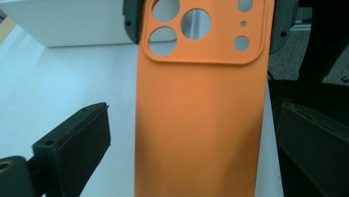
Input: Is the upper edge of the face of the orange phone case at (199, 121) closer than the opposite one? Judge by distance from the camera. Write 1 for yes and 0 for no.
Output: 1
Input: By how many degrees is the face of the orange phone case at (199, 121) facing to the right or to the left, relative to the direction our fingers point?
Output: To the left by 10°.
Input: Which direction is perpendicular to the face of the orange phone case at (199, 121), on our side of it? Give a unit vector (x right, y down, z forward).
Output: [-0.18, 0.16, -0.97]
